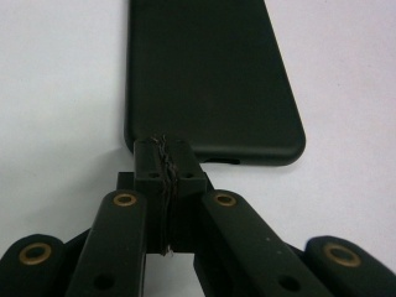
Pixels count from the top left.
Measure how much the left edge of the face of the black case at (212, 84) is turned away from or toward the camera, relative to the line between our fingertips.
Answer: toward the camera by 3°
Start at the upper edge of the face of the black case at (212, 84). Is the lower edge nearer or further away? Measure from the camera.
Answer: nearer
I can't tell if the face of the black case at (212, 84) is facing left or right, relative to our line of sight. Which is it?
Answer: right
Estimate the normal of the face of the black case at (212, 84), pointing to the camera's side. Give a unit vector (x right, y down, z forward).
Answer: [0.27, -0.42, -0.87]
